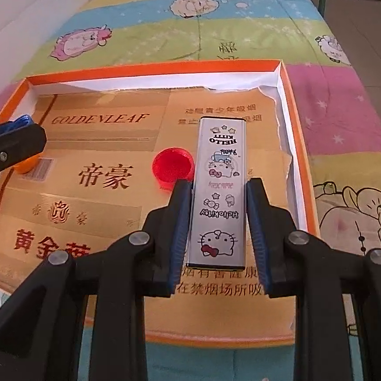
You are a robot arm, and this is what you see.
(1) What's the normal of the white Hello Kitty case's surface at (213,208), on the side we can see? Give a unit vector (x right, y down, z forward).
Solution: [-0.06, -0.40, -0.91]
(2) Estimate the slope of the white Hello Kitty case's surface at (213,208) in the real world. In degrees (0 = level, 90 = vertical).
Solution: 8°
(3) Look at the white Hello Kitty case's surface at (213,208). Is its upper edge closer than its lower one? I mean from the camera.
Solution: no
